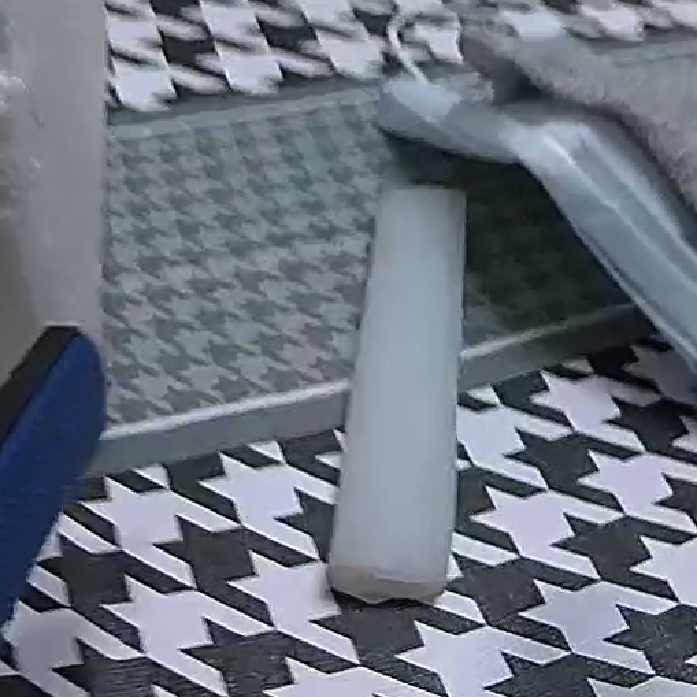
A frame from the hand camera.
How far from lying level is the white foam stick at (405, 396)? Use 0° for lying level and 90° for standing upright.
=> 1 degree.
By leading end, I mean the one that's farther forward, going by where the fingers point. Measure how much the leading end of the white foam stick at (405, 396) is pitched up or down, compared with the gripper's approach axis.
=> 19 degrees up.
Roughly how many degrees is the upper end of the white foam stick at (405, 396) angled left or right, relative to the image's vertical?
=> 5 degrees right.
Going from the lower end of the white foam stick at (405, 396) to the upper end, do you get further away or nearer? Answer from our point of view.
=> Further away.
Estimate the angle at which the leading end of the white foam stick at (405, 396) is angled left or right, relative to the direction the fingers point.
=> 5 degrees right.
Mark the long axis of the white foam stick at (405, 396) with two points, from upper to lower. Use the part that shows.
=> (424, 187) and (385, 603)
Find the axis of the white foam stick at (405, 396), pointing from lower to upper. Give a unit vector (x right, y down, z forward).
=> (0.12, -0.78, 0.62)
